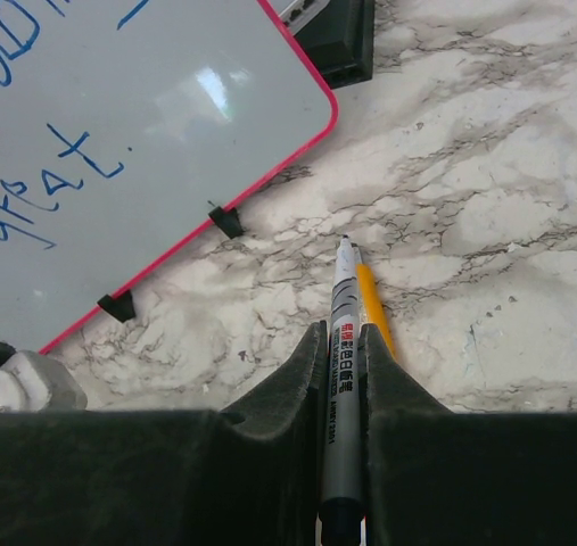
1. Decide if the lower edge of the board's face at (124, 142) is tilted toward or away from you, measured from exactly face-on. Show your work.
Normal (right, down, forward): x=0.11, y=0.61, z=-0.78
Result: Away from me
